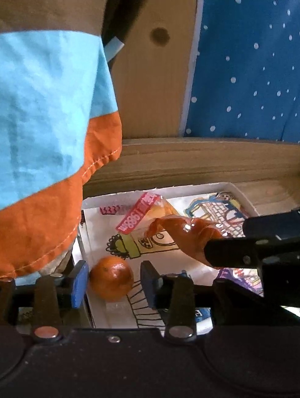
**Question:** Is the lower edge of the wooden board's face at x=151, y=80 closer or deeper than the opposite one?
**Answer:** Deeper

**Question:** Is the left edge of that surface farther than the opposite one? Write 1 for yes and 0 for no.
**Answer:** 0

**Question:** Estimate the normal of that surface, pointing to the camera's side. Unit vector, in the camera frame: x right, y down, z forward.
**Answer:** [0.39, 0.64, -0.66]

